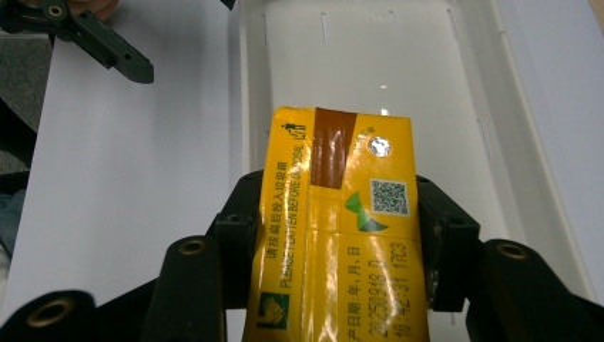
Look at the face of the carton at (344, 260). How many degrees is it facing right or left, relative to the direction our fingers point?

Right by 2°.

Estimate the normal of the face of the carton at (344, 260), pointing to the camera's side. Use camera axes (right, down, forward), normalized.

[0.03, -0.38, -0.92]

